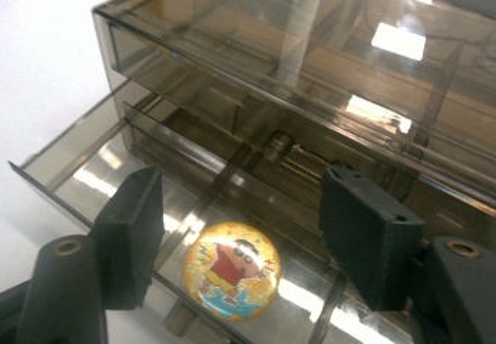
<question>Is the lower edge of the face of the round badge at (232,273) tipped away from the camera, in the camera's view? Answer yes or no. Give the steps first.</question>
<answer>Normal (right, down, forward): x=0.12, y=-0.60, z=-0.79
Result: no</answer>
